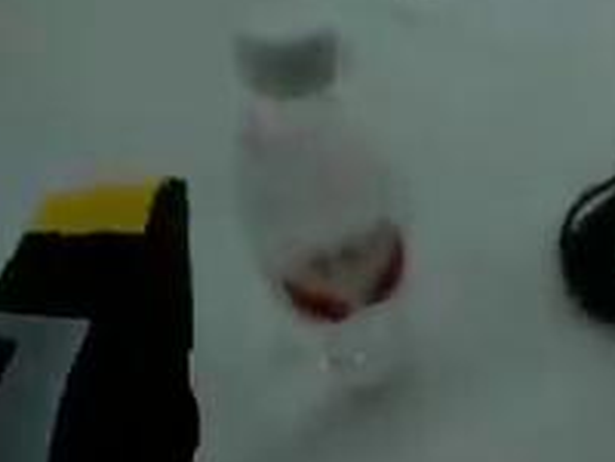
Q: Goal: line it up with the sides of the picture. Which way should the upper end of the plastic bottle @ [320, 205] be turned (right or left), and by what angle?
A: turn it right by 15 deg
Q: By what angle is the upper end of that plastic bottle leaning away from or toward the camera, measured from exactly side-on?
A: toward by 41 deg
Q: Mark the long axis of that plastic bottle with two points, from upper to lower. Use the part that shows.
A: [280, 29] and [374, 376]
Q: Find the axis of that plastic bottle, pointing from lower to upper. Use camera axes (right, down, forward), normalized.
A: (-0.19, -0.74, -0.64)
